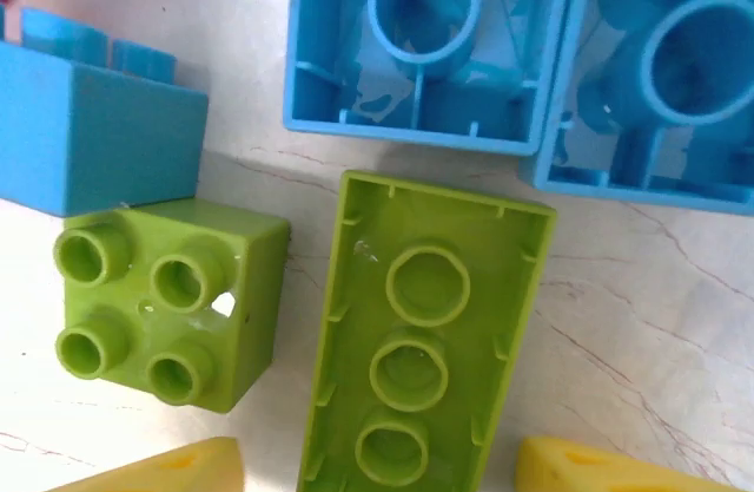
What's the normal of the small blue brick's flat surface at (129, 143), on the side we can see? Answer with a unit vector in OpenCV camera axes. x=0.95, y=0.28, z=-0.12
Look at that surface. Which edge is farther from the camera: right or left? Right
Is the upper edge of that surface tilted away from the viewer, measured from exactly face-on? Nope
